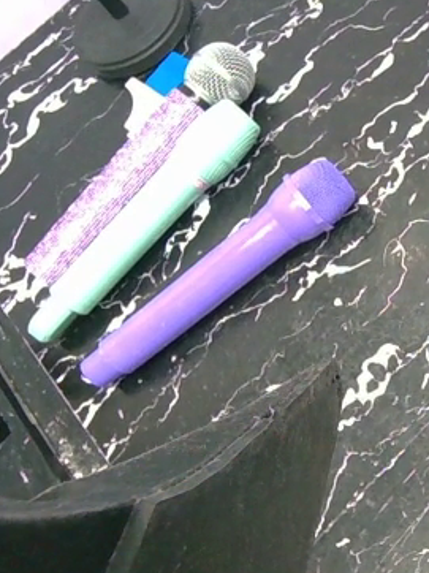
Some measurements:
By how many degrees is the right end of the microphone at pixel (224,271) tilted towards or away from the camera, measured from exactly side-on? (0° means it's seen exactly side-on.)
19° towards

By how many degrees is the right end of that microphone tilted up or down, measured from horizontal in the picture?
39° up

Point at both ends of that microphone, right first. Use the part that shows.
(343,175) and (89,381)

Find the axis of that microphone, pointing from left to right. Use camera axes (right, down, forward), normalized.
(0.71, -0.62, -0.33)

